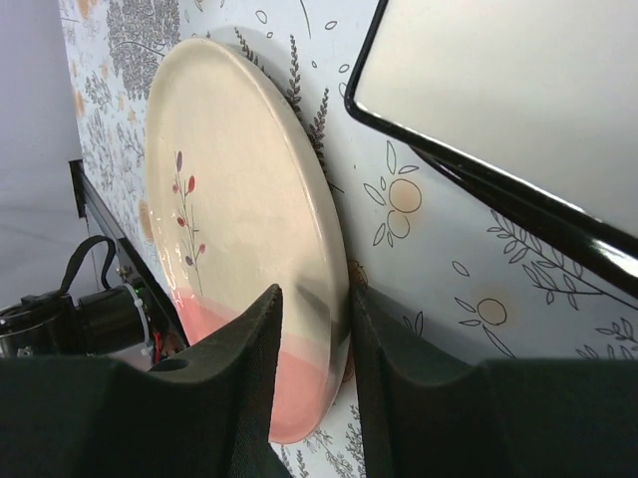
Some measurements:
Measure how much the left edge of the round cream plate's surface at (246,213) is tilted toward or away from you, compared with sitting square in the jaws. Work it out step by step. Normal (right, down, forward): x=-0.77, y=0.21, z=-0.61
Line between the fingertips: x=1.00, y=0.00, z=-0.01
Result: 50 deg away
